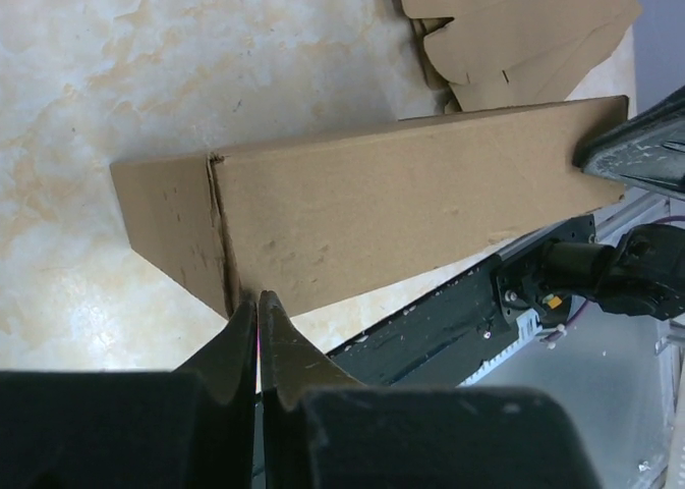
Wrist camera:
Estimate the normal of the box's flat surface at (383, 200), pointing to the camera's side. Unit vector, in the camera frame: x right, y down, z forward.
x=0.60, y=0.07, z=-0.80

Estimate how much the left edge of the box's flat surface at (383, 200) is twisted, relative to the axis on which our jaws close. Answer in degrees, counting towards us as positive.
26

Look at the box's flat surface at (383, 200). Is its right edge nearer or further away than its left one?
further away

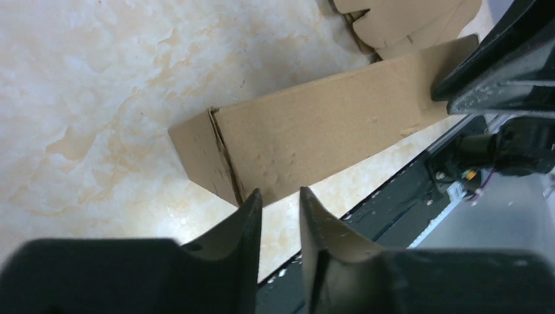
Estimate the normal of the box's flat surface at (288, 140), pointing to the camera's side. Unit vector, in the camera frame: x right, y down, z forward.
x=0.37, y=-0.03, z=-0.93

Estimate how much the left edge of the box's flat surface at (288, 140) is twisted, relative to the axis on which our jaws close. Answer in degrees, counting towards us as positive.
23

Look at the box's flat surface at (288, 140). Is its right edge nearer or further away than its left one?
further away

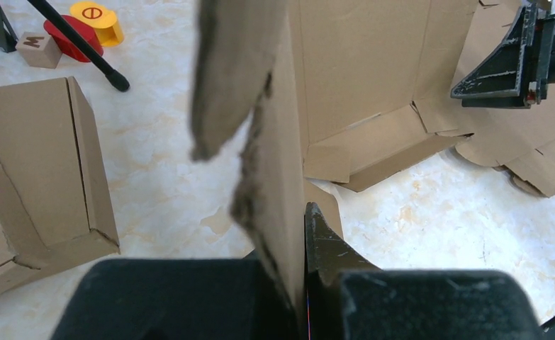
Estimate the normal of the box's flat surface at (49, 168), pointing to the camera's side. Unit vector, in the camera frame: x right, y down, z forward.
x=0.13, y=-0.47, z=-0.87

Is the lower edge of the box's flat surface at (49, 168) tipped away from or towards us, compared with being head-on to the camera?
towards

